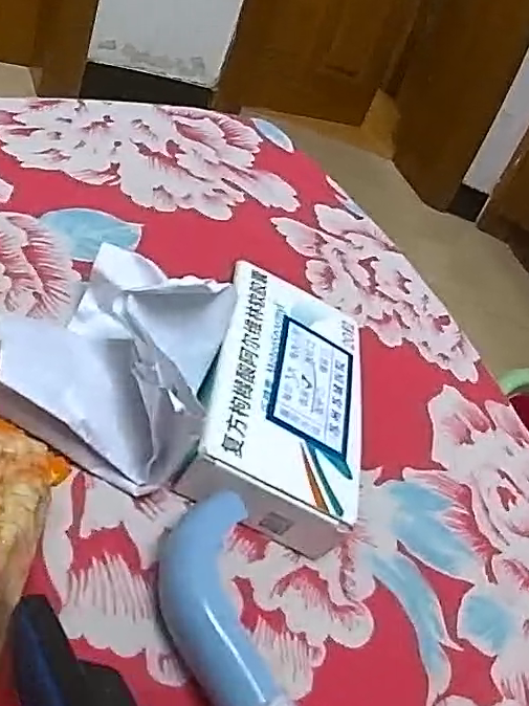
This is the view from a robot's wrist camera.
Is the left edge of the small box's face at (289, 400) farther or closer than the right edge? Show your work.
Normal (right, down, forward): [0.46, -0.66, -0.60]
Result: Closer.
